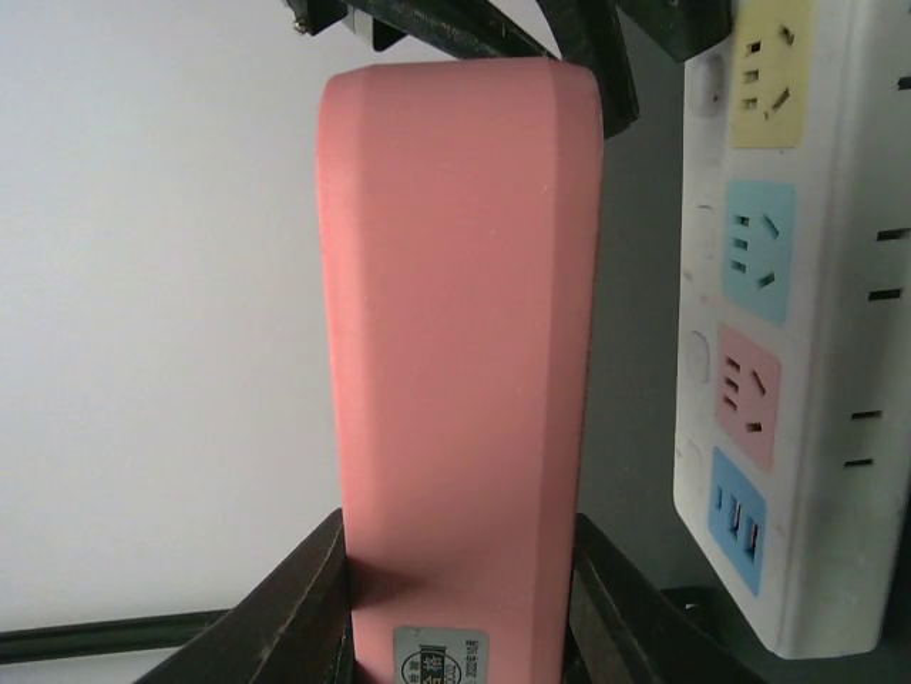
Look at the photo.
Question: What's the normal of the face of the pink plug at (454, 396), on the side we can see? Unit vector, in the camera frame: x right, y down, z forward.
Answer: (-0.10, 0.25, -0.96)

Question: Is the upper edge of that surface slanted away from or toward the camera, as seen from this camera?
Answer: Toward.

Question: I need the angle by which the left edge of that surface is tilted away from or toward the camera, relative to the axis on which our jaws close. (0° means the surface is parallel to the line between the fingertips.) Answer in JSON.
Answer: {"direction": "away", "degrees": 5}

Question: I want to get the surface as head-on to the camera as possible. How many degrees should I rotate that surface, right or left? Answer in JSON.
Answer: {"turn": "right", "degrees": 6}

